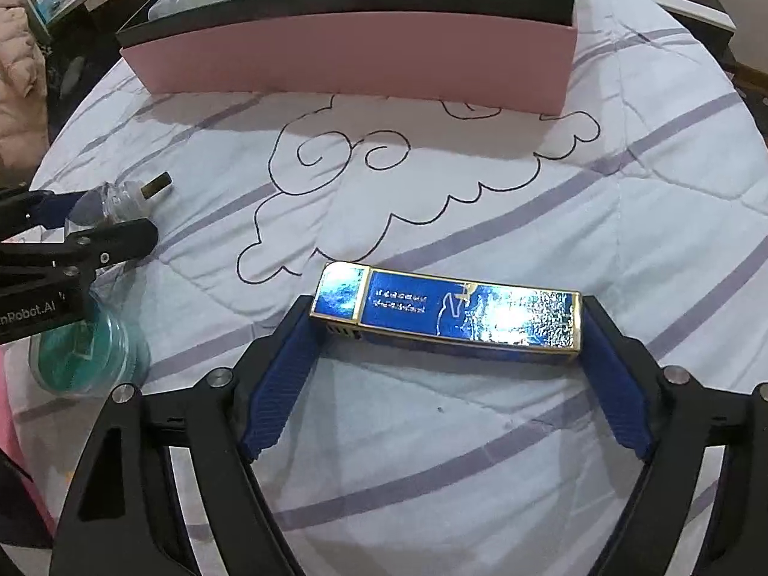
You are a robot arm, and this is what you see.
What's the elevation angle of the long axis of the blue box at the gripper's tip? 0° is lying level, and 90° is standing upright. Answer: 3 degrees
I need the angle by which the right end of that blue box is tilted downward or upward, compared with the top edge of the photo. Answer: 8 degrees down
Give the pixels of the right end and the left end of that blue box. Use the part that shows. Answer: (581, 330) and (313, 294)
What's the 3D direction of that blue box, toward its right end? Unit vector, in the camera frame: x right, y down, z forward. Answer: (0.96, 0.15, -0.24)
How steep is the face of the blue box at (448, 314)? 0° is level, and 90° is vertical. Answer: 6 degrees
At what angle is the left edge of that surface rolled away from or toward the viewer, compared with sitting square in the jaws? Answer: 2 degrees away
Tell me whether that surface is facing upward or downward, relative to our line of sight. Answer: Up
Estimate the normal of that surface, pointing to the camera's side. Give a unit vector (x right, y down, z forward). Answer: (-0.16, -0.39, -0.90)
